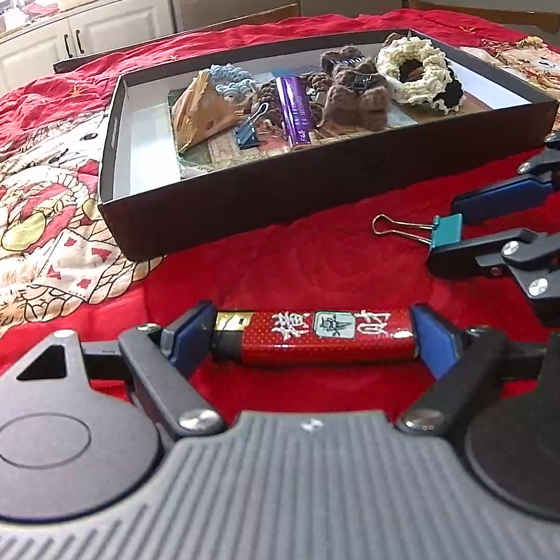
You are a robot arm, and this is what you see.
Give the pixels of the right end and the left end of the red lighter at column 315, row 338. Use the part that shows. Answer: column 417, row 336 and column 212, row 333
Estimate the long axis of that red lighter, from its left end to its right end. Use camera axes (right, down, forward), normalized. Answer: x=0.99, y=0.02, z=-0.13
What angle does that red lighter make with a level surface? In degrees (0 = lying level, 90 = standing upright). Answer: 0°
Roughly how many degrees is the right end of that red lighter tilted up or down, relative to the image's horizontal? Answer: 1° down
